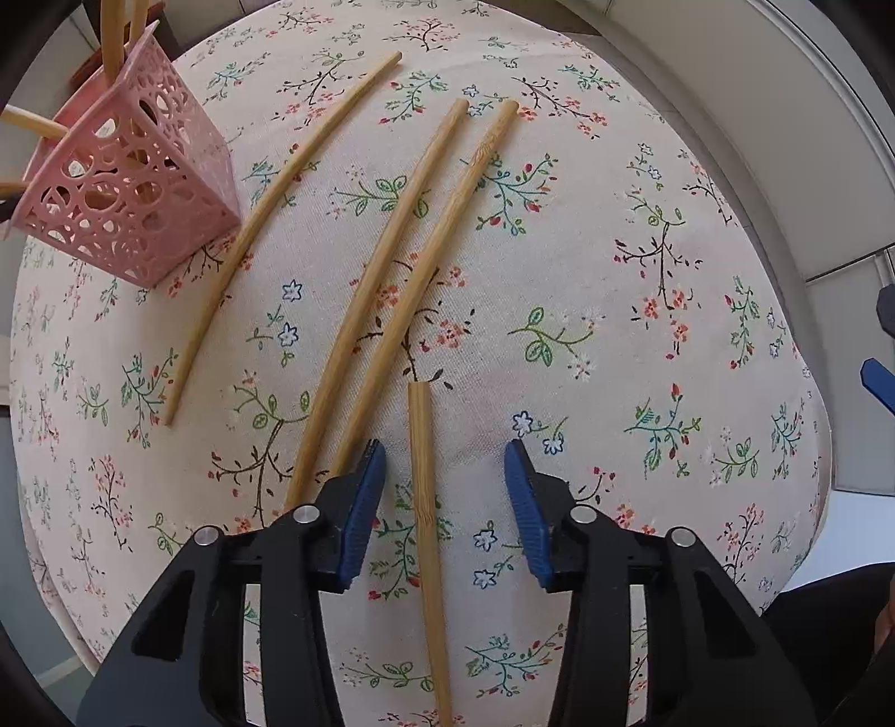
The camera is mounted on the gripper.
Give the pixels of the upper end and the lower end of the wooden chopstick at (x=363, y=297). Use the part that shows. (x=463, y=98) and (x=291, y=510)
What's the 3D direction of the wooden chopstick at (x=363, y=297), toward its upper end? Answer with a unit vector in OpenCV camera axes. x=0.33, y=-0.94, z=0.11
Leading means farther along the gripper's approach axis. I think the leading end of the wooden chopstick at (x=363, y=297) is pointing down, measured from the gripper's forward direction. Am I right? no
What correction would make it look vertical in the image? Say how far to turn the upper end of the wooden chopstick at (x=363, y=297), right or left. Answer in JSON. {"turn": "left", "degrees": 23}
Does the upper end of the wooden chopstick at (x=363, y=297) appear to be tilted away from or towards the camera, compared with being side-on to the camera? away
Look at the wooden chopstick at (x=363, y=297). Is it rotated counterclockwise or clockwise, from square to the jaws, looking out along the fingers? clockwise
